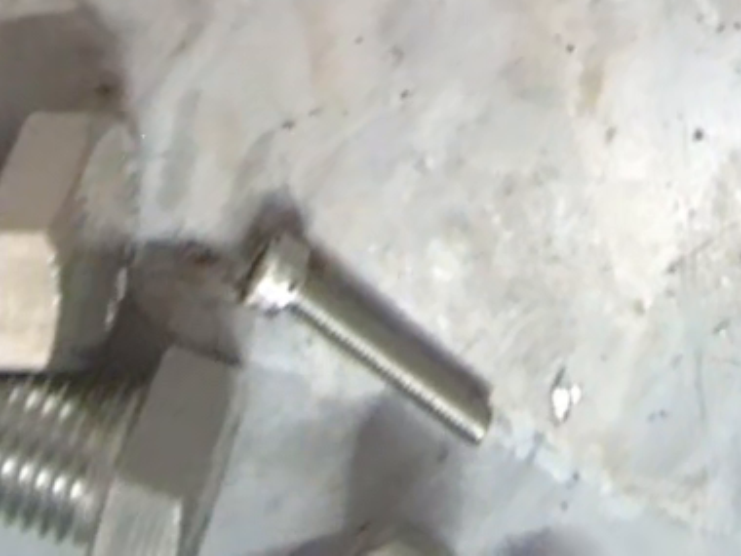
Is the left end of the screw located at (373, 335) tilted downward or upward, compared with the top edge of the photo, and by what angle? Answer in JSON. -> {"direction": "up", "degrees": 36}
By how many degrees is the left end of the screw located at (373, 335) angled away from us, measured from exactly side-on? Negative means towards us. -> -15
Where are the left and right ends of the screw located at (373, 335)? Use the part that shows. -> (258, 251) and (493, 422)
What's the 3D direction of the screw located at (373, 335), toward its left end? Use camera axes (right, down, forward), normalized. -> x=-0.82, y=-0.51, z=-0.25
